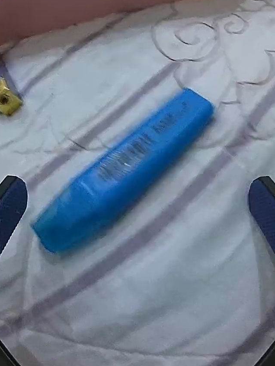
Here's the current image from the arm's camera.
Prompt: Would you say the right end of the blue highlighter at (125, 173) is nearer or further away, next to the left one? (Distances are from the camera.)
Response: Further away.

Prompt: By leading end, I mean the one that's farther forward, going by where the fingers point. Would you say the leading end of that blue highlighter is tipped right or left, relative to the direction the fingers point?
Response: Right.

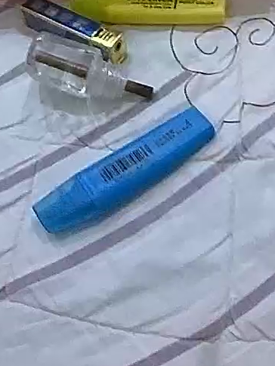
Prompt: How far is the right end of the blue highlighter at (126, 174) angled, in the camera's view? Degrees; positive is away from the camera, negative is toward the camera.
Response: 5

